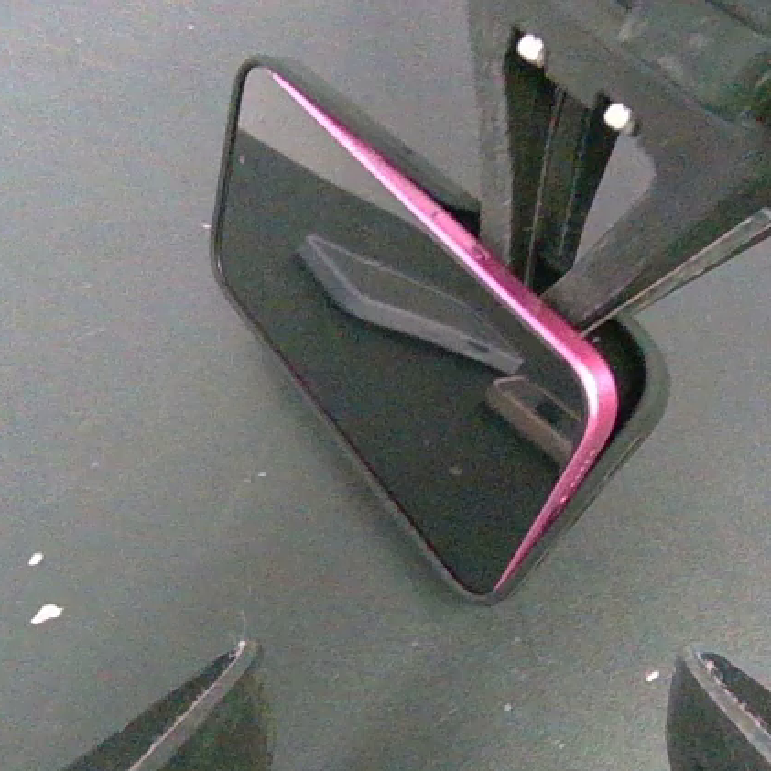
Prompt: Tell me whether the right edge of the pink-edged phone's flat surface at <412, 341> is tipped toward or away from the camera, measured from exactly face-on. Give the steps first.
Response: Normal (right, down, forward): (-0.80, 0.23, -0.56)
Result: Toward

